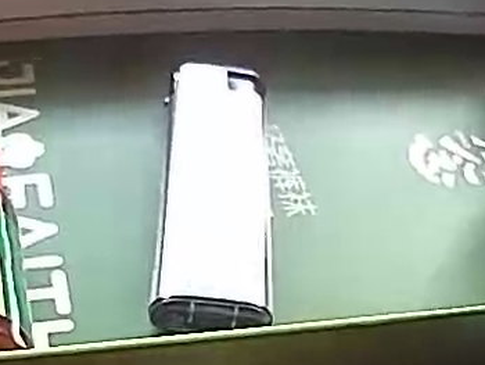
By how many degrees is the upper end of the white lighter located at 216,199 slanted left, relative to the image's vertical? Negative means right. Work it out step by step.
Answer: Ends: upper 221,63; lower 210,336
Result: -2
